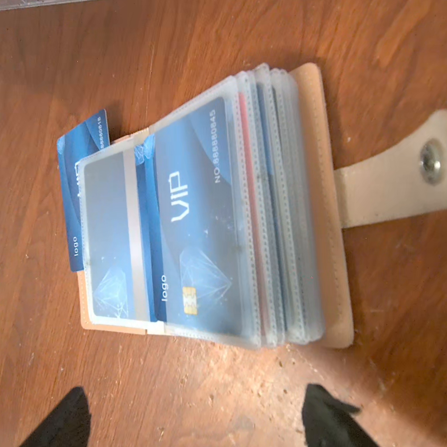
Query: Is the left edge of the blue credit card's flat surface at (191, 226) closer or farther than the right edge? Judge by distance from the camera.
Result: Farther.
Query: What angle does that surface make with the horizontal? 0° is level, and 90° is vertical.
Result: 8°.
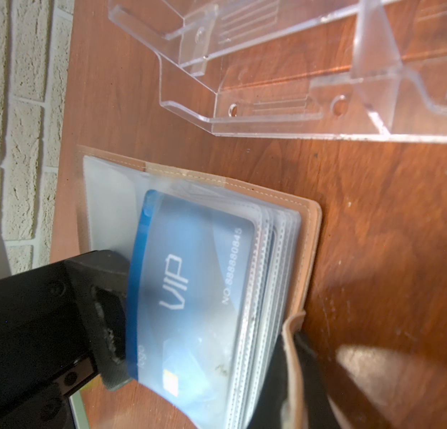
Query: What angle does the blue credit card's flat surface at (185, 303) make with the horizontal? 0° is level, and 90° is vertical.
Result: 21°.
